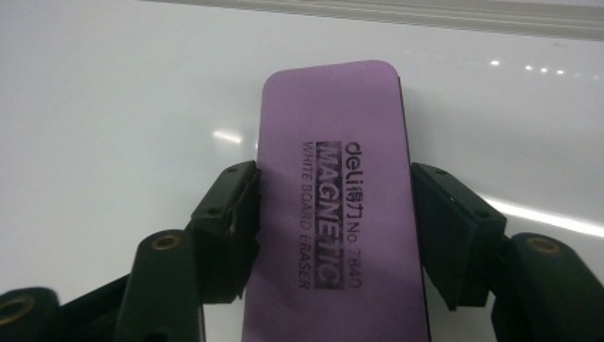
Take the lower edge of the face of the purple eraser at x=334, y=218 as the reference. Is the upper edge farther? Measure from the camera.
Yep.

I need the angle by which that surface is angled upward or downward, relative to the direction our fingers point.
37° upward.

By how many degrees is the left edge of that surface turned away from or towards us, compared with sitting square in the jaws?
11° away from us.

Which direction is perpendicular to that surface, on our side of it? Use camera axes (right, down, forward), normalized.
x=-0.18, y=-0.32, z=-0.93

